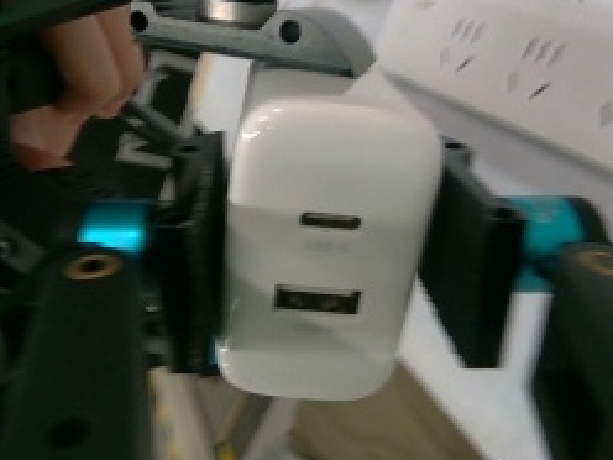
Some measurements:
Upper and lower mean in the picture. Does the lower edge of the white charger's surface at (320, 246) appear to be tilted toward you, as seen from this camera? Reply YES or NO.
NO
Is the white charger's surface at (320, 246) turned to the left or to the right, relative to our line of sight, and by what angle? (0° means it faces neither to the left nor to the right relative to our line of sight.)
right by 5°
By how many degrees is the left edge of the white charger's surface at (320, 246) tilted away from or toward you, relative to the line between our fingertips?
away by 1°
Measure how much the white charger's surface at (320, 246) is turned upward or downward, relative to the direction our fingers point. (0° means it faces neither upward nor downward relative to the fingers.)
down by 2°
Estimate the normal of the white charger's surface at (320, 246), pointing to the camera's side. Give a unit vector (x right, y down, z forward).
(0.06, 0.42, -0.91)
